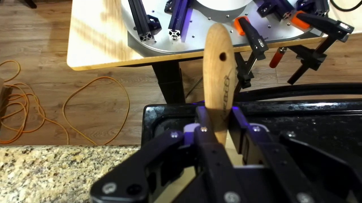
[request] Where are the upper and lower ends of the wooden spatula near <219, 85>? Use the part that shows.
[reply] <219, 23> and <219, 145>
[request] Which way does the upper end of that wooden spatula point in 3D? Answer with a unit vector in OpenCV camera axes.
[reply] x=-0.05, y=-0.95, z=-0.31
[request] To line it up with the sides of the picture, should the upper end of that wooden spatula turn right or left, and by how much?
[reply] 0 degrees.
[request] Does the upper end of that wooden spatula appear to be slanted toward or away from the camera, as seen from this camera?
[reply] Toward.
